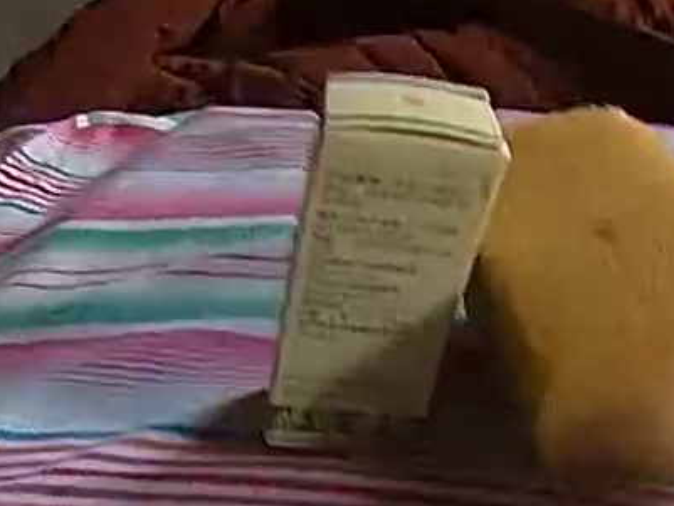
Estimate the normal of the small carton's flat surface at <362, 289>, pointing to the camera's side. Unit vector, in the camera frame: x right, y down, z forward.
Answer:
[-0.05, 0.46, -0.89]
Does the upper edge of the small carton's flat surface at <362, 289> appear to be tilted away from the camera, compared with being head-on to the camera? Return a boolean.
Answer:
false
